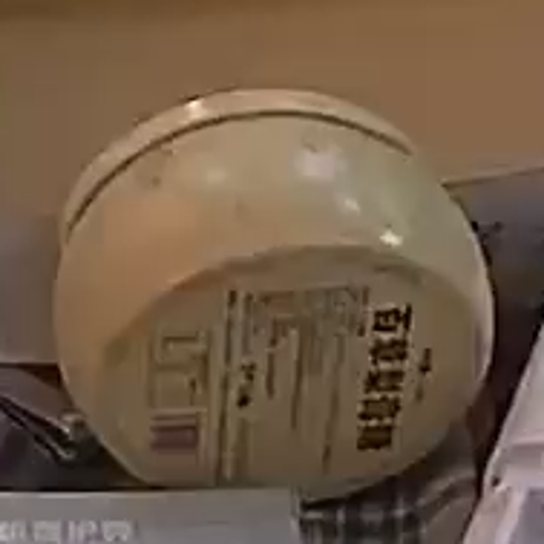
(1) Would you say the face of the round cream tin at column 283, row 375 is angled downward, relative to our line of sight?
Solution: Yep
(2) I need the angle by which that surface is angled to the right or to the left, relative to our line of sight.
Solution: Right by 14 degrees
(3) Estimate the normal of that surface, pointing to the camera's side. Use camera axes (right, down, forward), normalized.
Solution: (0.18, 0.61, -0.77)
